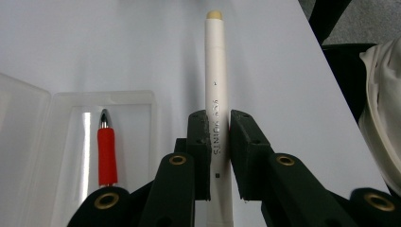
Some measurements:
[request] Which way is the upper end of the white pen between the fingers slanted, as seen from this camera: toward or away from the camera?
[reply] Away.
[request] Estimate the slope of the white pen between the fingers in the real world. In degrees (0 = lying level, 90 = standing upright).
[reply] 7 degrees.
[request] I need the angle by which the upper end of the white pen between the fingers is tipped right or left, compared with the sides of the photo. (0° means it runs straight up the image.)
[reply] Left by 2 degrees.
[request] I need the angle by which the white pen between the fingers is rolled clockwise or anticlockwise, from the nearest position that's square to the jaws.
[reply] Anticlockwise by 1 degree.
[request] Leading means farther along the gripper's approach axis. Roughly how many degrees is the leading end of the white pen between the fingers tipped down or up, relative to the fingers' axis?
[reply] Up by 60 degrees.
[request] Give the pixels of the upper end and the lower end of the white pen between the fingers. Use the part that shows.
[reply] <213, 10> and <222, 226>
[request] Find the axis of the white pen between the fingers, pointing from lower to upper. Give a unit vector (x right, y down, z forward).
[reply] x=-0.02, y=-0.97, z=0.22
